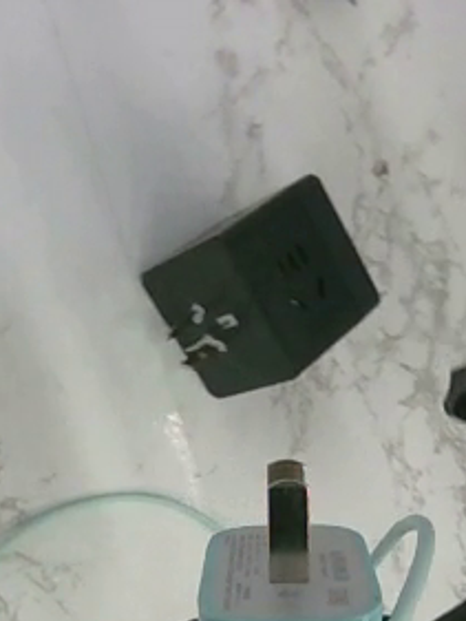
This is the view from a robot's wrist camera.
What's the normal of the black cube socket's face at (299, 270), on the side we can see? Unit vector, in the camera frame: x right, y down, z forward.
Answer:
[0.51, -0.24, -0.83]
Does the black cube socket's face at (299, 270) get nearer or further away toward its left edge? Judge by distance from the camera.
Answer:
Nearer.
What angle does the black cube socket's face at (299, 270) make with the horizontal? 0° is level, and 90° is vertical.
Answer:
4°.
